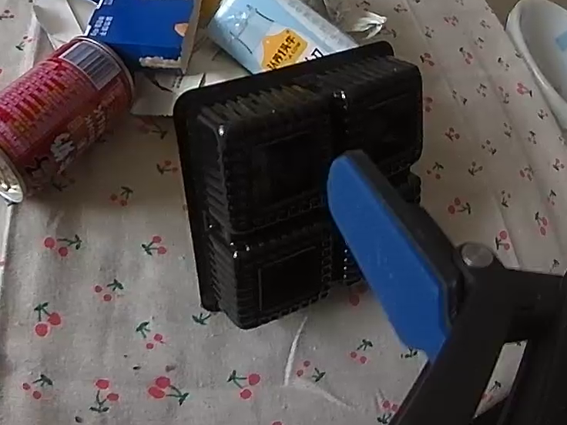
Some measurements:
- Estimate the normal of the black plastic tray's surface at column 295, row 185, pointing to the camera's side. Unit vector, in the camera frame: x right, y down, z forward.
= [0.48, 0.37, -0.80]
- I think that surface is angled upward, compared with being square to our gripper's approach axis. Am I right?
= yep
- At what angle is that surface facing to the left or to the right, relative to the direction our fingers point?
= 10 degrees right
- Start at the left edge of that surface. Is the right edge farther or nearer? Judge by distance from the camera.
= farther
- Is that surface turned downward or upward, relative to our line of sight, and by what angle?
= 22 degrees down
